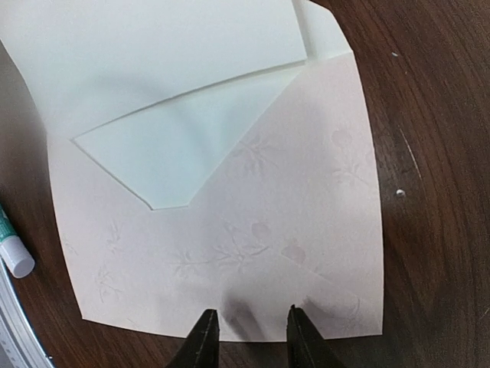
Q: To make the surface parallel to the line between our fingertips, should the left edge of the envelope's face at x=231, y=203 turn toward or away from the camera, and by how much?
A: turn it toward the camera by 12 deg
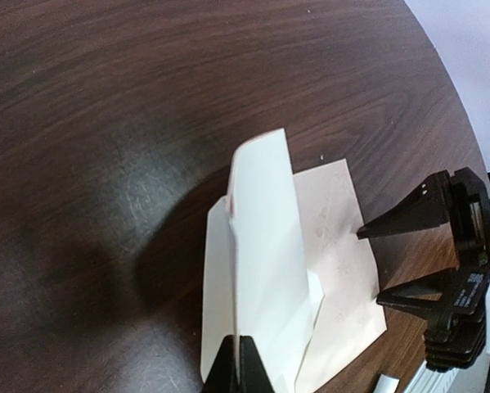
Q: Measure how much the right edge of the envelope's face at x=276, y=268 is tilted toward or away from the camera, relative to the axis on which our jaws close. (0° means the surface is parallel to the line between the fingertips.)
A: away by 40 deg
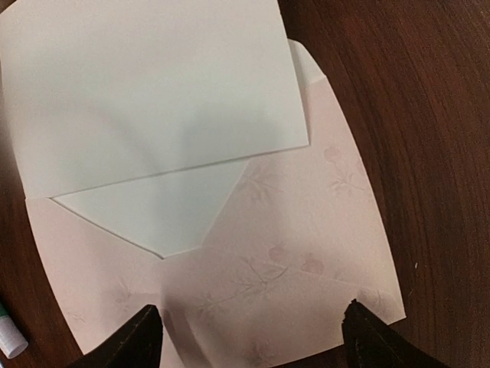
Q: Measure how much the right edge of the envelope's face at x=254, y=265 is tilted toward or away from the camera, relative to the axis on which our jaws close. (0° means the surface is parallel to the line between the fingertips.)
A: toward by 3 deg
